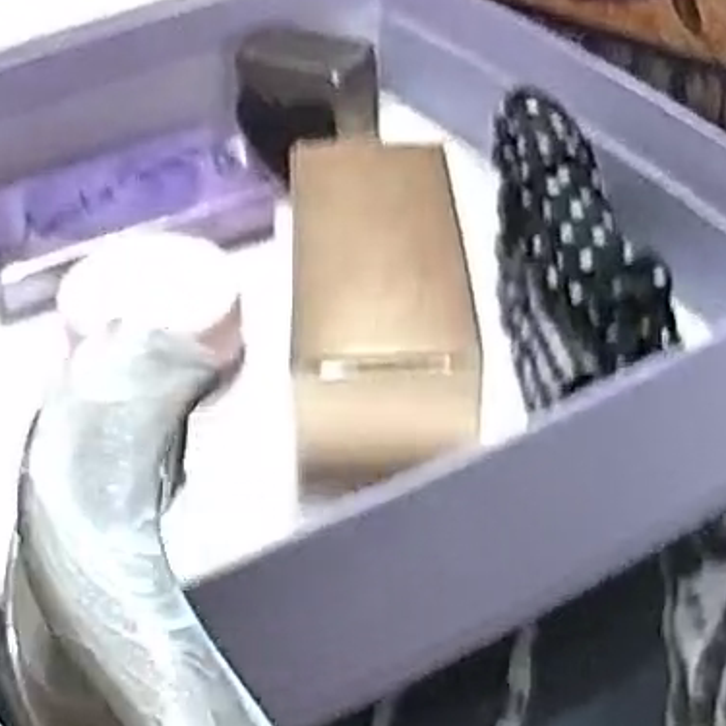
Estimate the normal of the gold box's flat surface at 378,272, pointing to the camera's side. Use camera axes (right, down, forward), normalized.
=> (-0.04, -0.77, -0.64)
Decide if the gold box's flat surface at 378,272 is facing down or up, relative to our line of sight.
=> Up.
